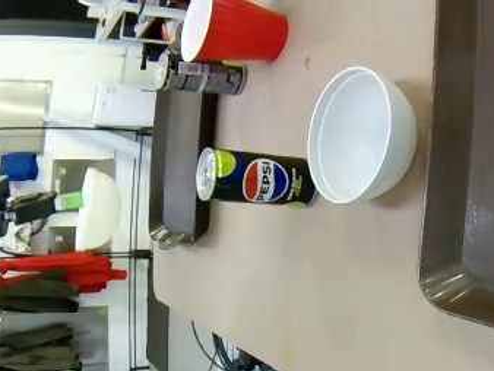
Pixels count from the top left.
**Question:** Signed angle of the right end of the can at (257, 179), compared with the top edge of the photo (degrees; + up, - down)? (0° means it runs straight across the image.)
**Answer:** -8

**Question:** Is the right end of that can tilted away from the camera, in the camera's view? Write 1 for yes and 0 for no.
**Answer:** 1

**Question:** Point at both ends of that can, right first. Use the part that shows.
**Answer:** (317, 188) and (196, 171)

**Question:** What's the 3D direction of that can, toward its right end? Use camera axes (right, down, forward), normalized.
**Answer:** [0.91, 0.13, 0.38]

